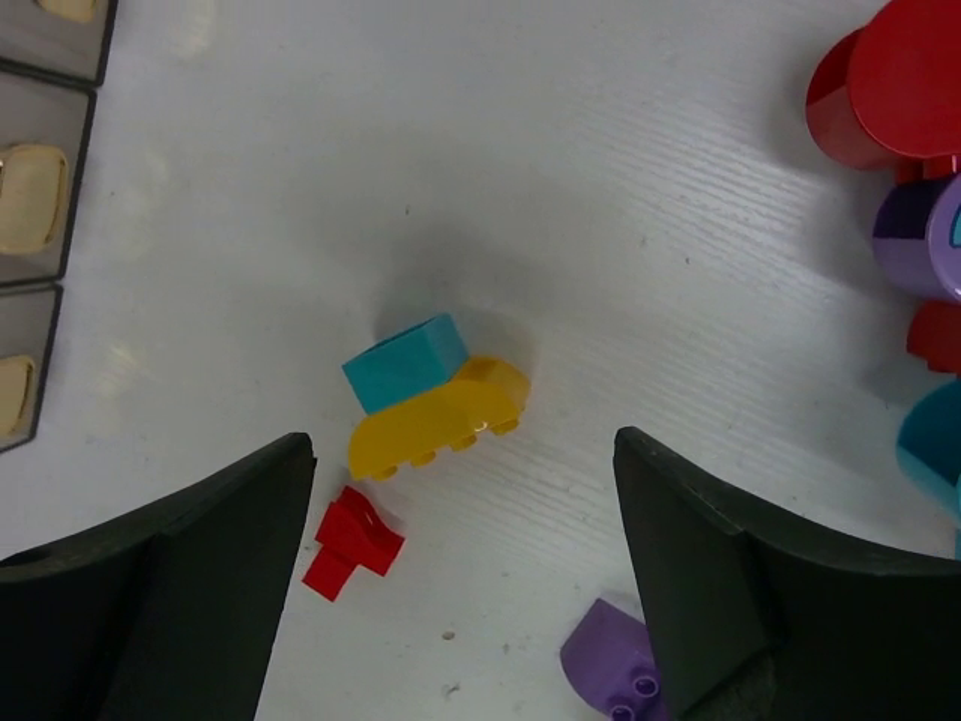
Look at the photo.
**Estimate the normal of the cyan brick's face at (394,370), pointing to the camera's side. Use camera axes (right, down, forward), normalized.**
[-0.19, 0.23, -0.95]

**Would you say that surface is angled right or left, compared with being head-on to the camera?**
Left.

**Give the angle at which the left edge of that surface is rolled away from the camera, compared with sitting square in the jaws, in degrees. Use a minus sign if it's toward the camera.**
11

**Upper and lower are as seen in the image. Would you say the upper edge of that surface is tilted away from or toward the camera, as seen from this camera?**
Toward.

